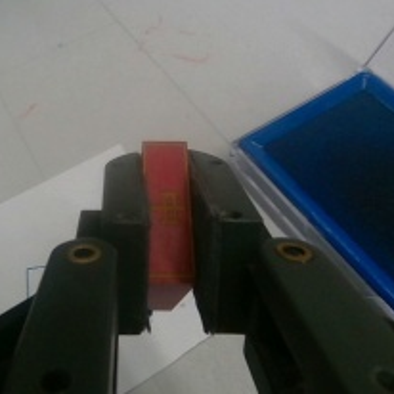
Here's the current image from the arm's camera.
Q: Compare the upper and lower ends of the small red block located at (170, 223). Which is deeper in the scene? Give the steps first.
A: Ends: upper (164, 141); lower (176, 308)
Axis, lower to upper (right, down, forward): x=-0.10, y=-0.89, z=0.45
Result: upper
